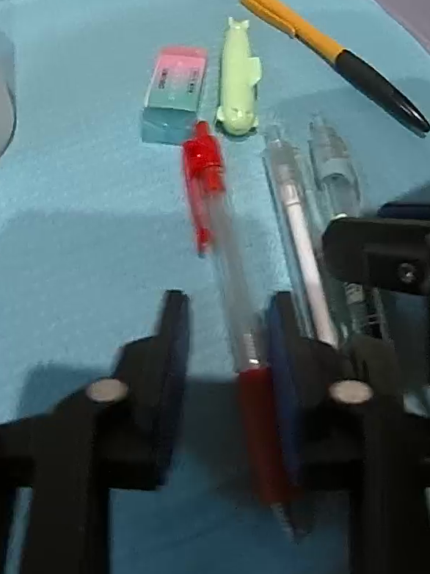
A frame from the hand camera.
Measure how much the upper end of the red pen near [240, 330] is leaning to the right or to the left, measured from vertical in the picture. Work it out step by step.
Ends: upper [197, 122]; lower [286, 534]
Result: 12° left.

